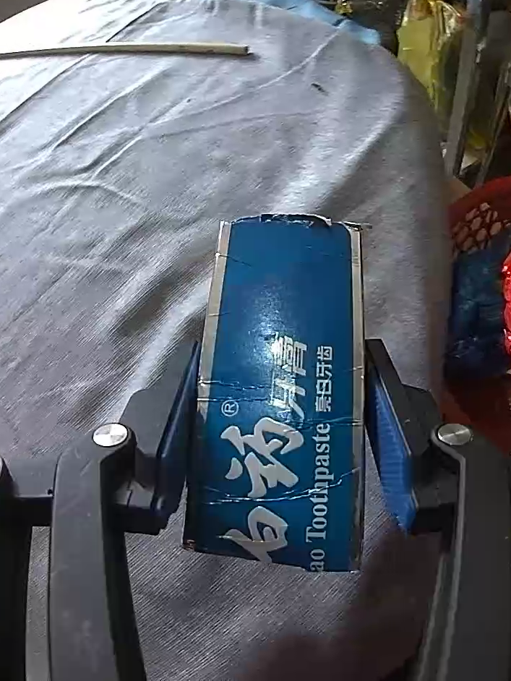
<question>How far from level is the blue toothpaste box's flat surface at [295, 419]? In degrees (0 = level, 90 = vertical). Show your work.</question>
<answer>Normal (right, down, forward): [-0.09, -0.30, -0.95]
Up: [-0.19, -0.35, -0.92]
Result: 7 deg</answer>
